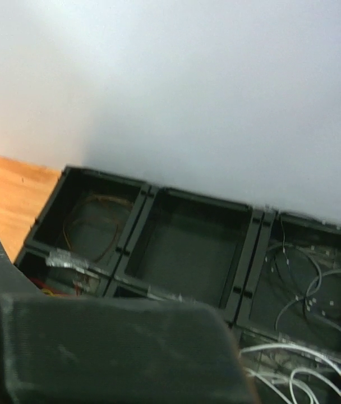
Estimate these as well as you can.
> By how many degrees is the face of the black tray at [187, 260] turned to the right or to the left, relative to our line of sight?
Right by 7 degrees.
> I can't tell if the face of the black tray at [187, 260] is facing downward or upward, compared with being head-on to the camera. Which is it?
Up.
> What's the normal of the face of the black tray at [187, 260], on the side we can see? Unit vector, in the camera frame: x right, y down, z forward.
(0.06, -0.55, -0.83)
